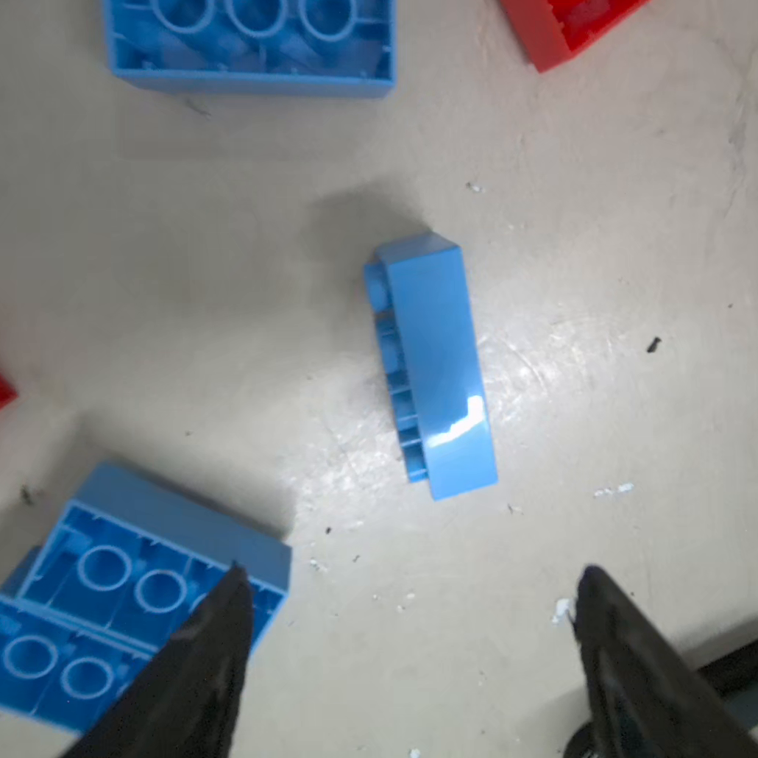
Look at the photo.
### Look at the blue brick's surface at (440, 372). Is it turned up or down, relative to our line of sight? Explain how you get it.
Normal (right, down, forward): x=0.08, y=0.36, z=-0.93
Result: Down

